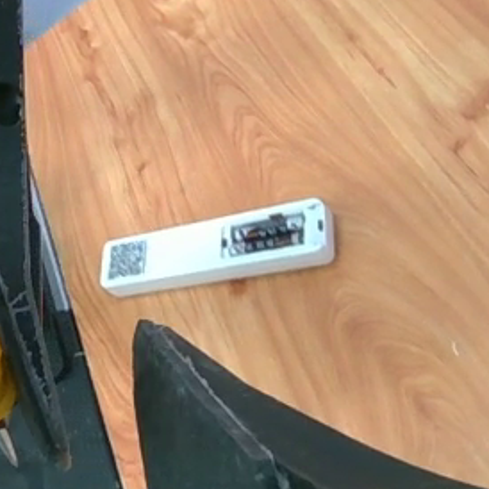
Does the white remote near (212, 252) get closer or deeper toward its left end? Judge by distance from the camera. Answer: deeper
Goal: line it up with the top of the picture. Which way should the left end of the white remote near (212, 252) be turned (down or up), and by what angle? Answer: turn it up by 11 degrees
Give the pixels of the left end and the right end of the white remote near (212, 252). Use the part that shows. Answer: (99, 273) and (334, 229)
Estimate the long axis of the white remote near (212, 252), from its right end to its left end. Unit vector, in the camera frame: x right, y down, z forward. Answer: x=-0.92, y=0.18, z=0.35
